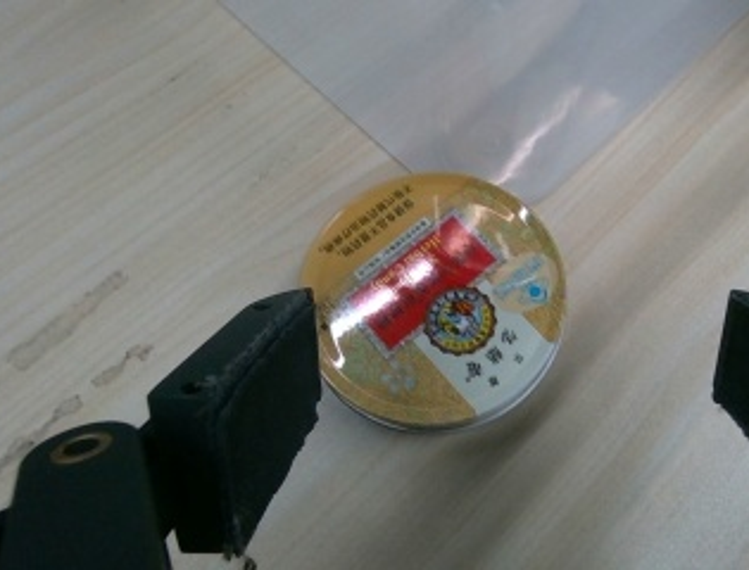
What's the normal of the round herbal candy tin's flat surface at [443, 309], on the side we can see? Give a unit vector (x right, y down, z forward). (-0.19, -0.36, -0.92)
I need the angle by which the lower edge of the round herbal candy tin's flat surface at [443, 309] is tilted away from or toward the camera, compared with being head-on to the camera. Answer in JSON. {"direction": "toward", "degrees": 18}
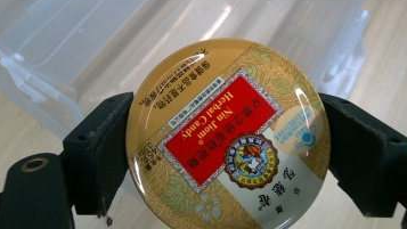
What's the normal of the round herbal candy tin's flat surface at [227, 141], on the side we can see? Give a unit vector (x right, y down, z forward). (0.03, -0.07, -1.00)
